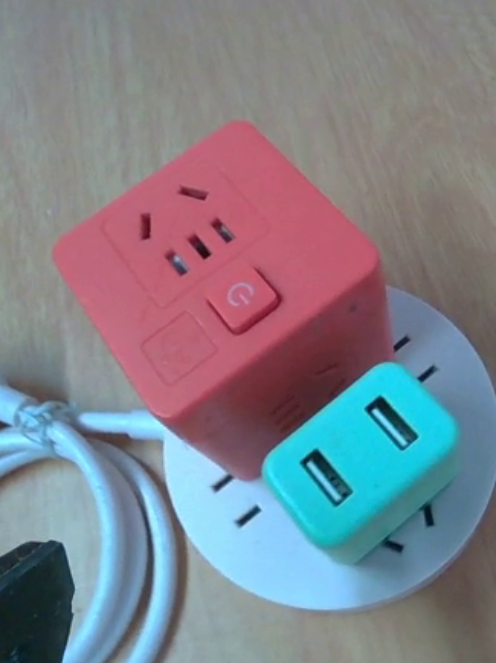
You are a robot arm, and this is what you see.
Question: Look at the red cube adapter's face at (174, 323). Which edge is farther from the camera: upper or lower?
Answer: upper

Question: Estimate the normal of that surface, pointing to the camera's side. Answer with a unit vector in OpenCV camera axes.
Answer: x=-0.26, y=-0.42, z=-0.87

